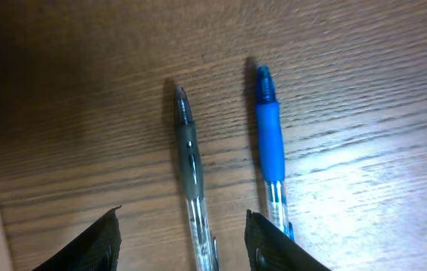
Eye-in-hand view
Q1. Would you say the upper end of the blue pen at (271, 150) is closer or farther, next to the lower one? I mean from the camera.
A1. closer

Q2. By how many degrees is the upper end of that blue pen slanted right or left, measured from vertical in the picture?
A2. 6 degrees left

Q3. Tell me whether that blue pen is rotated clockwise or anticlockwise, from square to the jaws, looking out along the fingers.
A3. anticlockwise

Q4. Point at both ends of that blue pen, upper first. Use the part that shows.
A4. (262, 66) and (279, 239)

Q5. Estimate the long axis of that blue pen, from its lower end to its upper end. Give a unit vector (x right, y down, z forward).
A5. [-0.16, -0.94, -0.32]

